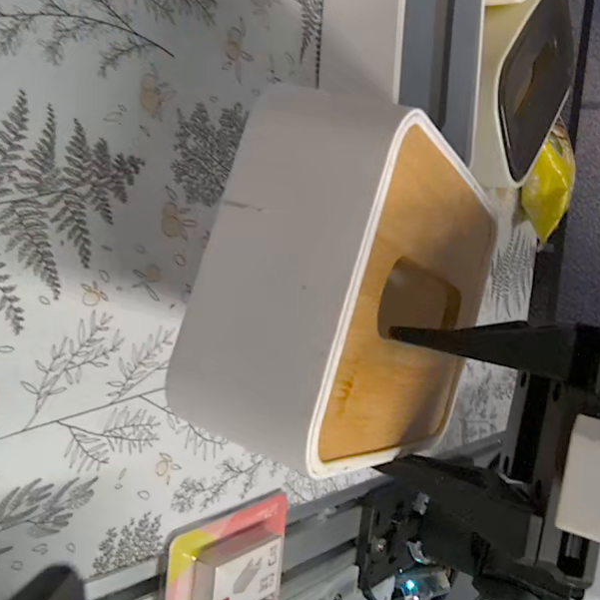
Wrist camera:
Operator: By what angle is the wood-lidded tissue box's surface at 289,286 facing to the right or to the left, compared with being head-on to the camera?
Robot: 28° left
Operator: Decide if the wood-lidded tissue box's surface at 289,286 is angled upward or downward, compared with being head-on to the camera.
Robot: up
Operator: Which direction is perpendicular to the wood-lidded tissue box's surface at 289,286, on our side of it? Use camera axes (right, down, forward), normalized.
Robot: x=-0.45, y=-0.12, z=-0.89
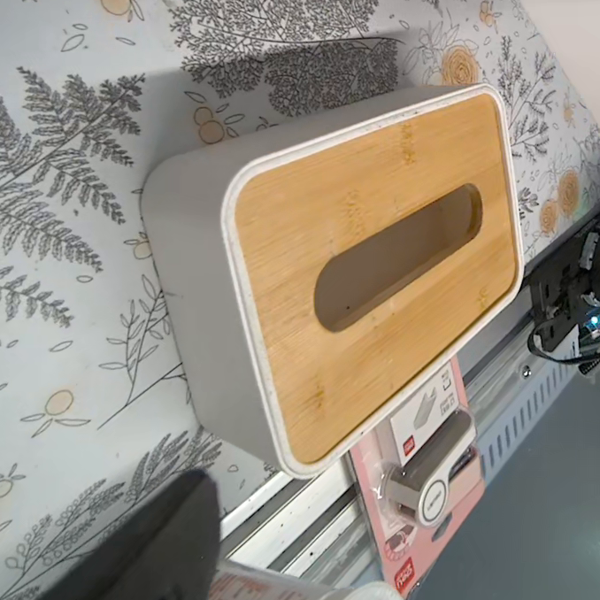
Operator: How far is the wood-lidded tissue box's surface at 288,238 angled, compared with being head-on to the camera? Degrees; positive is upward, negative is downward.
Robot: -8
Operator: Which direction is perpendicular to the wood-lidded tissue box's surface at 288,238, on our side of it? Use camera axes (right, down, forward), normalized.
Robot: x=0.62, y=0.17, z=-0.77
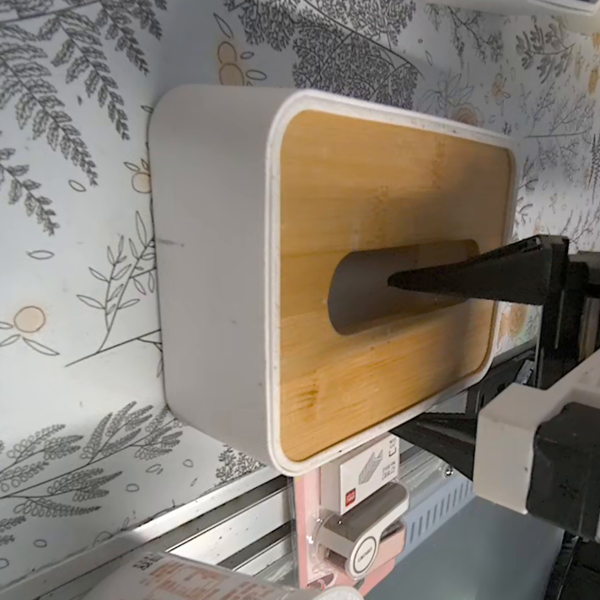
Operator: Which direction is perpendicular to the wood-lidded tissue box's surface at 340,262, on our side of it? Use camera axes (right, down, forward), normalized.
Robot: x=0.72, y=0.18, z=-0.67
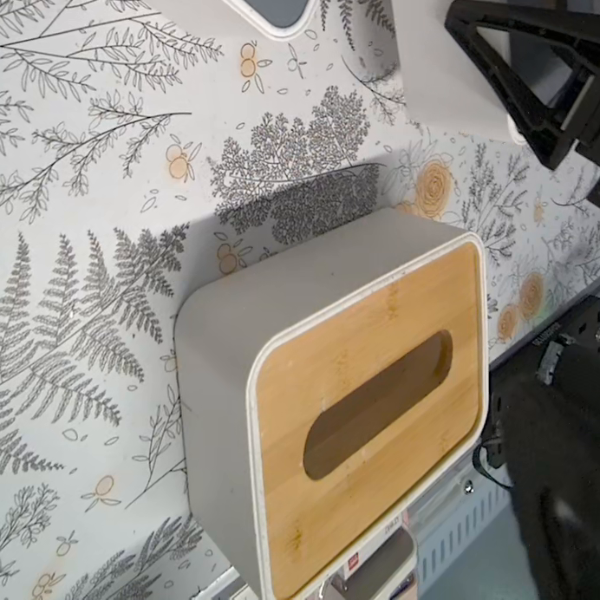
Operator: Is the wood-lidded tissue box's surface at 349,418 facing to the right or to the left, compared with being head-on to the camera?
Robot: right
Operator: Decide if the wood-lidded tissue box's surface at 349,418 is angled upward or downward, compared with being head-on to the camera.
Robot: down
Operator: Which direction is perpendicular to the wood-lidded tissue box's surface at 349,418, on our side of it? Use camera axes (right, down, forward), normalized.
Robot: x=0.70, y=0.30, z=-0.65
